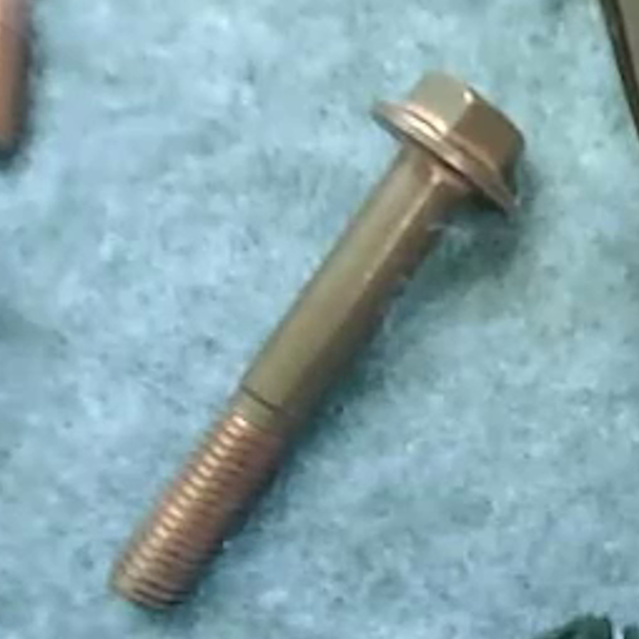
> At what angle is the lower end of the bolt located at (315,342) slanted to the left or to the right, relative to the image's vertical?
34° to the left
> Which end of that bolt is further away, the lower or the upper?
the lower end
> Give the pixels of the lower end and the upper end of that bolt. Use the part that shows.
(137,602) and (481,95)
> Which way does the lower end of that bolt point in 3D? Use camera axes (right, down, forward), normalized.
x=-0.54, y=0.83, z=0.12
